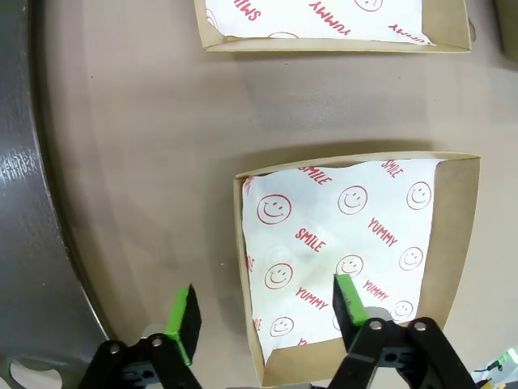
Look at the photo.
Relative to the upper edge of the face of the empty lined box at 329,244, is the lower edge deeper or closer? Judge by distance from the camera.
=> deeper
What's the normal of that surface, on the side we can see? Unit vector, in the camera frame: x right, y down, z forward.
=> (0.07, 0.30, -0.95)
